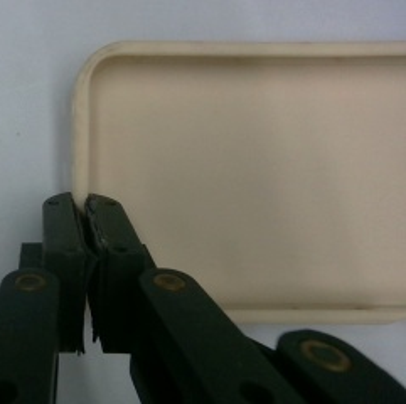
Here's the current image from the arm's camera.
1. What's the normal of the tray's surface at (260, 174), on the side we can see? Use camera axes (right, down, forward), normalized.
x=0.37, y=0.03, z=-0.93
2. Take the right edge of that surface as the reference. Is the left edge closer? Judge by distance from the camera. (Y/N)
Y
